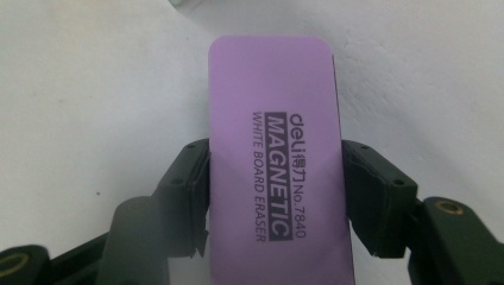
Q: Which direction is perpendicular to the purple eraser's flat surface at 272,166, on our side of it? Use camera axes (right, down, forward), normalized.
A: (0.03, -0.16, -0.99)
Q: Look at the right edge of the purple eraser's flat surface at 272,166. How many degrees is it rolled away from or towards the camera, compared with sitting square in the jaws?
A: away from the camera by 1 deg
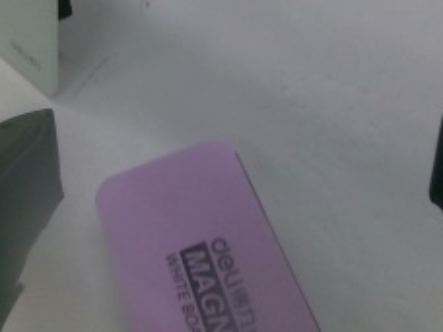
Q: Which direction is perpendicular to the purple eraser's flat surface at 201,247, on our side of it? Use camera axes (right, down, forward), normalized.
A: (-0.02, -0.39, -0.92)
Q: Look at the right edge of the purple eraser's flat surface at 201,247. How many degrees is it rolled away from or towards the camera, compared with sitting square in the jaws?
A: towards the camera by 3 deg
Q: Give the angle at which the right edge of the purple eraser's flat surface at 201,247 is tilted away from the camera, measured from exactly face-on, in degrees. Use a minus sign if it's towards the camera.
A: -4
